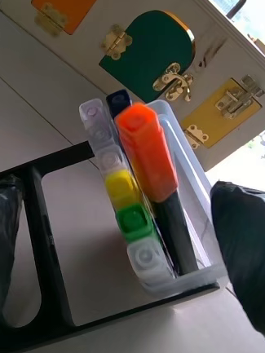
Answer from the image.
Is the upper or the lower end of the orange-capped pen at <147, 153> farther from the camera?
Lower
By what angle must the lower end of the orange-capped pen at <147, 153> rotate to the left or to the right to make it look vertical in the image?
Turn it 20 deg left
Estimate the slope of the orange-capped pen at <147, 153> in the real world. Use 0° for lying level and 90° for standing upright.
30 deg
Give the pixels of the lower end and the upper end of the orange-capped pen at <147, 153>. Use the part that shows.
<165, 200> and <130, 106>
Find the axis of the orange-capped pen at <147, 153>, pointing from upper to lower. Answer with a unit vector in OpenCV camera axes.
[0.32, 0.81, 0.50]
